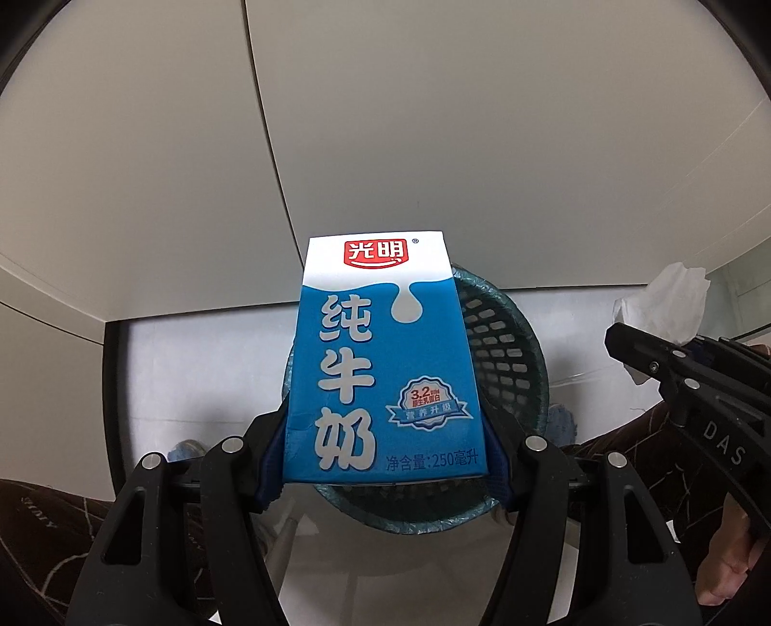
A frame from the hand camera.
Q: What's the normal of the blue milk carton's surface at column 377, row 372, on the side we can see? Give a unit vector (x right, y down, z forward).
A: x=-0.03, y=-0.58, z=-0.81
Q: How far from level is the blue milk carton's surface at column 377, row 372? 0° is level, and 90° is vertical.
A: 24 degrees
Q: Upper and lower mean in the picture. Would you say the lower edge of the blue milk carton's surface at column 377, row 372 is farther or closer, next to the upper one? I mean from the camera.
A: closer
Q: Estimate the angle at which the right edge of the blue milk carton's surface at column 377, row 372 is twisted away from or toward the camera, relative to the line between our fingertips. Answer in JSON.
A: {"direction": "toward", "degrees": 3}
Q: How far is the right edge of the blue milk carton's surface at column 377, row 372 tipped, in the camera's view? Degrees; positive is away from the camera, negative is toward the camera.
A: -4
